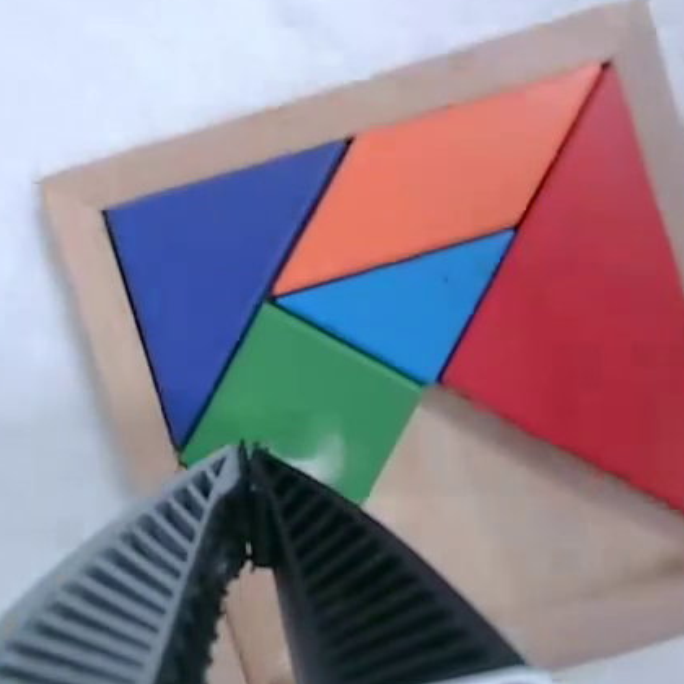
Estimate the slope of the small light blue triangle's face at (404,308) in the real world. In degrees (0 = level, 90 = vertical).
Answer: 3 deg
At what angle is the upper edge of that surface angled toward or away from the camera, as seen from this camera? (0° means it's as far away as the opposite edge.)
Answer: away by 3 deg
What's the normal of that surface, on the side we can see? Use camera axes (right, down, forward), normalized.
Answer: (0.05, -0.01, -1.00)
